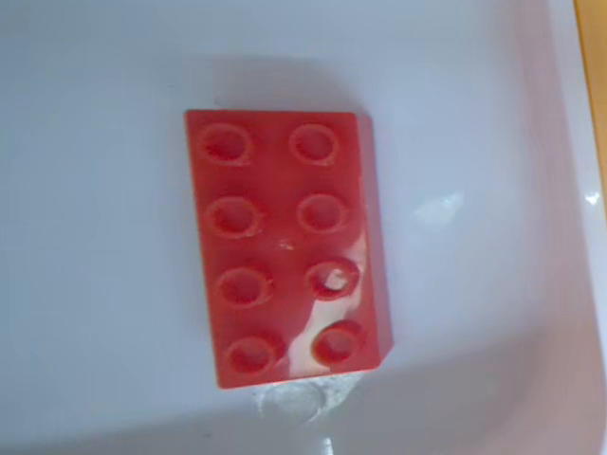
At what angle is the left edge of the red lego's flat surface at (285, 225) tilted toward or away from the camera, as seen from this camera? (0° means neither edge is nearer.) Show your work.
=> Normal (right, down, forward): (-0.22, 0.07, -0.97)
Result: 14° away.
